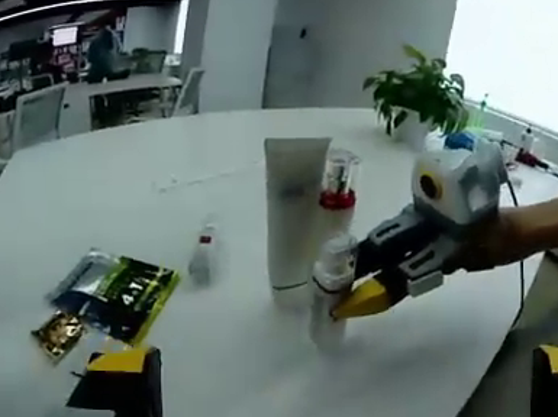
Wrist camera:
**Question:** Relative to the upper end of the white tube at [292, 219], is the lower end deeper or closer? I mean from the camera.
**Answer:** deeper

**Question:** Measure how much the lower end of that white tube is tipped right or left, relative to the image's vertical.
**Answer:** 5° left

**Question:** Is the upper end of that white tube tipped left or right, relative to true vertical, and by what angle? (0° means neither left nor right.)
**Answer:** 1° left

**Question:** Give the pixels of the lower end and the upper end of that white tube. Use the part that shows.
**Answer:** [287, 303] and [300, 135]

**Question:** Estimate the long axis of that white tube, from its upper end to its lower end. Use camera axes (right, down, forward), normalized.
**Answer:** x=-0.05, y=0.90, z=0.44

